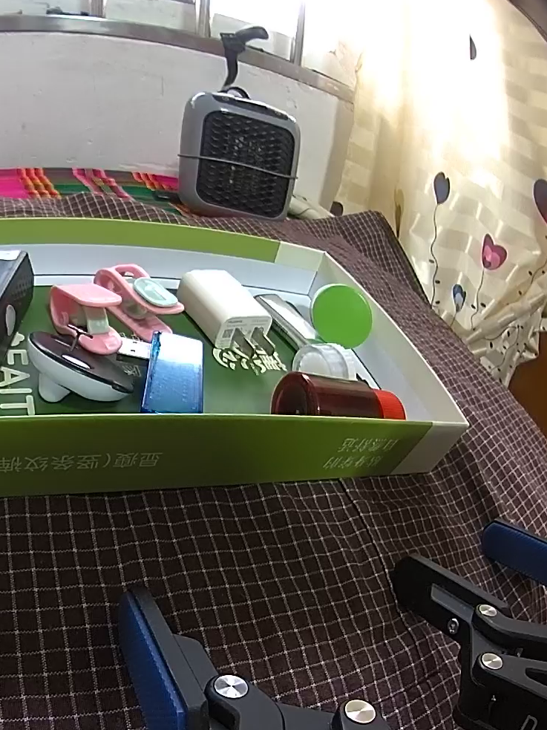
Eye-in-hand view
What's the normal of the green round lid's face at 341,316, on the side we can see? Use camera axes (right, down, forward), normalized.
x=-0.02, y=0.20, z=-0.98
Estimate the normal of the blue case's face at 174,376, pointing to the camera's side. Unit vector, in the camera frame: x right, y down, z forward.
x=0.41, y=-0.75, z=-0.52
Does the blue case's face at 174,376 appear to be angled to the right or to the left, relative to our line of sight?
To the right.
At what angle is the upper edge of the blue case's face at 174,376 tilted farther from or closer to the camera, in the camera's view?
Farther from the camera by 50 degrees.
